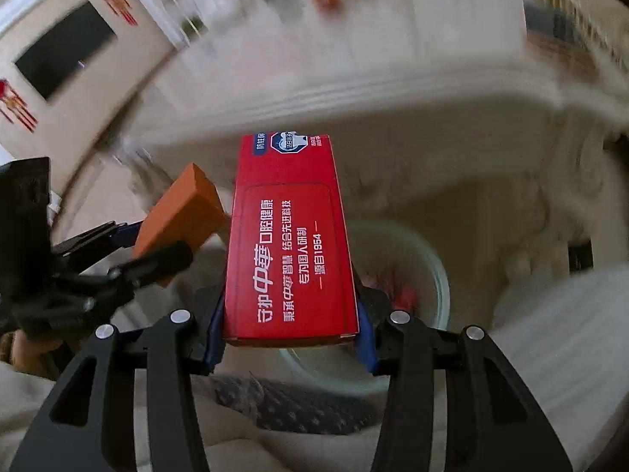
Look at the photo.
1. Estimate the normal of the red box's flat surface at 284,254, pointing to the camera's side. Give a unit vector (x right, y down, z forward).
[0.03, -0.46, -0.89]
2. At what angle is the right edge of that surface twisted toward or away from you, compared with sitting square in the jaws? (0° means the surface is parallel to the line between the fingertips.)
Toward me by 3 degrees.
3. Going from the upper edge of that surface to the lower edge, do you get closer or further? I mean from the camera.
Closer.
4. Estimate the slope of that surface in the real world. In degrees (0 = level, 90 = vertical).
21 degrees.
